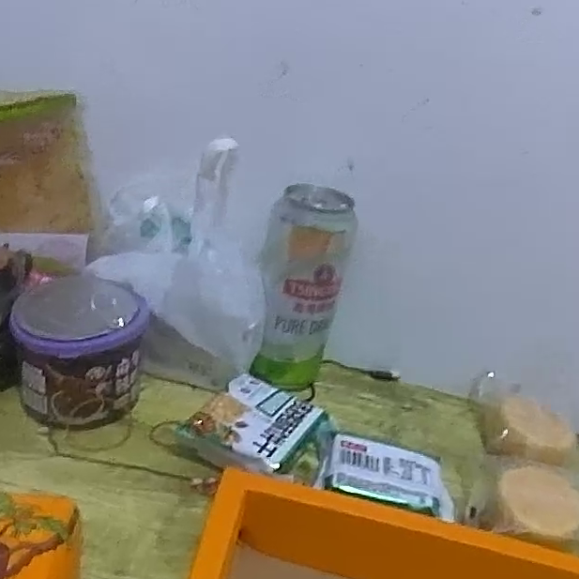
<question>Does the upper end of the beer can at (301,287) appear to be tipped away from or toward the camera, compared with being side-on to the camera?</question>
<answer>Toward the camera.</answer>
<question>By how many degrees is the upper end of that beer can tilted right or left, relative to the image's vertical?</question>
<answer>11° right.</answer>
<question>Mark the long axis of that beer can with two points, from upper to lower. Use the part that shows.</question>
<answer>(321,186) and (283,389)</answer>
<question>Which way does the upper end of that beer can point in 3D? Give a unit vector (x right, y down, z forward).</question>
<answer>x=0.15, y=-0.90, z=-0.40</answer>
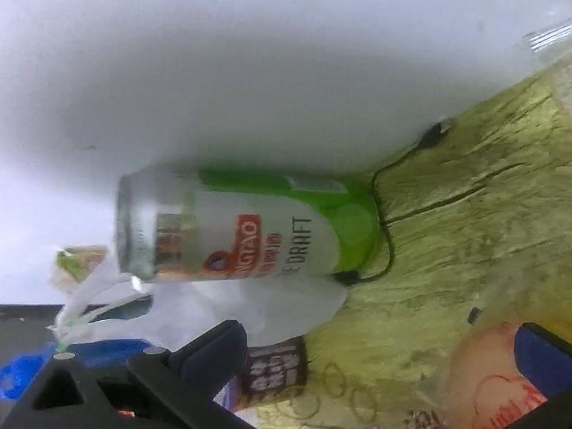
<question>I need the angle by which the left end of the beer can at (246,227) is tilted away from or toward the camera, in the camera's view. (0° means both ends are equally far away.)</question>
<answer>24° toward the camera.</answer>
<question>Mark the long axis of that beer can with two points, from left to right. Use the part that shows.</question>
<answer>(115,224) and (379,230)</answer>
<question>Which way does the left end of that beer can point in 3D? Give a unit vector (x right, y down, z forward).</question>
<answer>x=-0.89, y=-0.04, z=-0.46</answer>
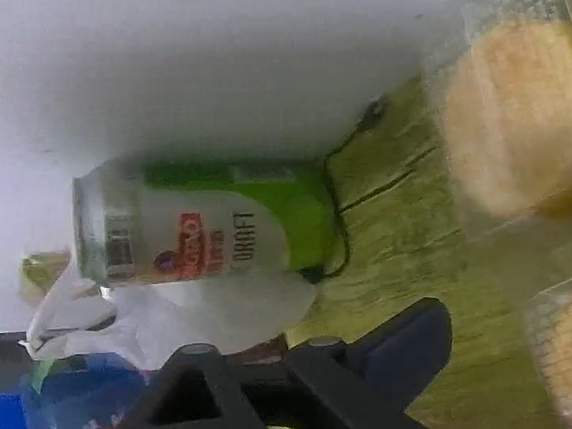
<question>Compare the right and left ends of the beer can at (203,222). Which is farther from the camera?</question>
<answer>The right end.</answer>
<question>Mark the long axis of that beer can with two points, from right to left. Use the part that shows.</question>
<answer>(336,218) and (74,224)</answer>
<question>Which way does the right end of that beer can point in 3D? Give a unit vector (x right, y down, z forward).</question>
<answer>x=0.91, y=-0.03, z=0.41</answer>
